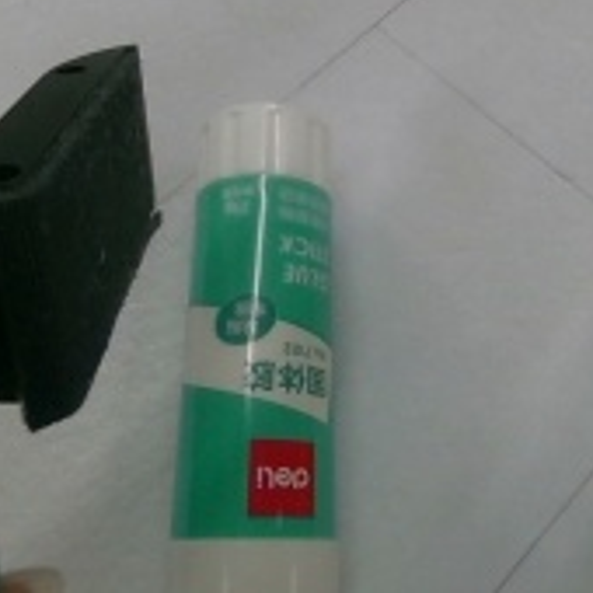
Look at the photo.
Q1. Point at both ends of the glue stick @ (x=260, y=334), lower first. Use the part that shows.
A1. (x=257, y=592) and (x=263, y=105)

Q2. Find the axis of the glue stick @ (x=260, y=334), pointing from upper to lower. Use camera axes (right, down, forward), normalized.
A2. (0.01, 0.96, -0.29)

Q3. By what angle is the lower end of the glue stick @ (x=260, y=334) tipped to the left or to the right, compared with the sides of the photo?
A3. To the left by 1 degree.

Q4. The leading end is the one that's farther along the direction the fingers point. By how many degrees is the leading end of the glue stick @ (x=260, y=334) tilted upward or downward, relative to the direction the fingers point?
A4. Upward by 46 degrees.

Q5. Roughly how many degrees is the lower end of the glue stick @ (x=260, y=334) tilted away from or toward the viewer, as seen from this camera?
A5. Toward the viewer by 16 degrees.

